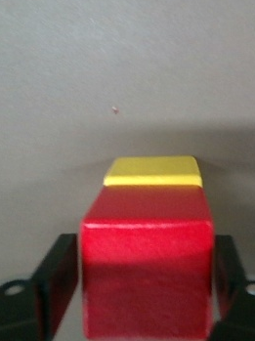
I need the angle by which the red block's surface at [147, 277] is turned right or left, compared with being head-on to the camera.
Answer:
left by 4 degrees
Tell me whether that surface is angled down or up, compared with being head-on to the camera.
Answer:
down
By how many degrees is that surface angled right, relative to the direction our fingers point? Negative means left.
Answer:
0
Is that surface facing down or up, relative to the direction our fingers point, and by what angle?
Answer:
down by 1 degree
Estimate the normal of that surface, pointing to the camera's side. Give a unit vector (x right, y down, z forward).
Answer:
x=-0.11, y=0.25, z=-0.96
